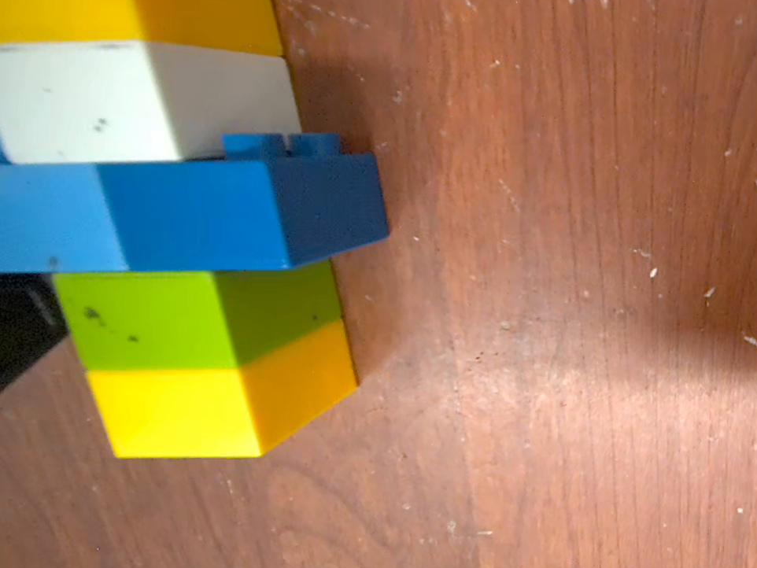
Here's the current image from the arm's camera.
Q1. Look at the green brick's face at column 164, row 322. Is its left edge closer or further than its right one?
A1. further

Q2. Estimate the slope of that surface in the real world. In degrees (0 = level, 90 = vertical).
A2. 4 deg

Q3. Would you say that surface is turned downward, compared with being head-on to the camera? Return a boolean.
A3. true

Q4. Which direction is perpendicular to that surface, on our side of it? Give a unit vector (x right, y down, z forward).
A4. (-0.50, 0.31, -0.81)

